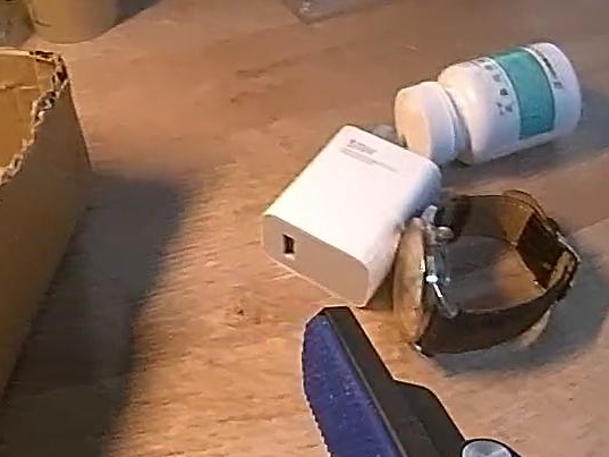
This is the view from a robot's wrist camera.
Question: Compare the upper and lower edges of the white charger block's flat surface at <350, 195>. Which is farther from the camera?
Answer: upper

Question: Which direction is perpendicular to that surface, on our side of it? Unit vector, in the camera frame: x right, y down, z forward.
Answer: [0.00, -0.63, -0.78]

